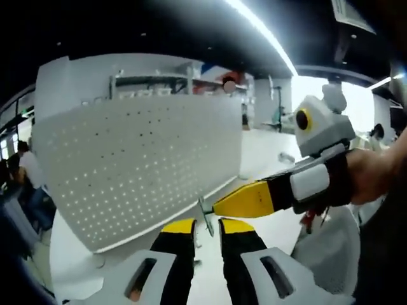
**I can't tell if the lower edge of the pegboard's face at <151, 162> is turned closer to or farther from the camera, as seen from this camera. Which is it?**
Farther from the camera

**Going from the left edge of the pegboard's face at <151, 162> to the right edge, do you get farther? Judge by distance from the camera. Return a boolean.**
True

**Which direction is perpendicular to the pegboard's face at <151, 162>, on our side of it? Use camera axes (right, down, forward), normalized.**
x=0.70, y=0.19, z=-0.69

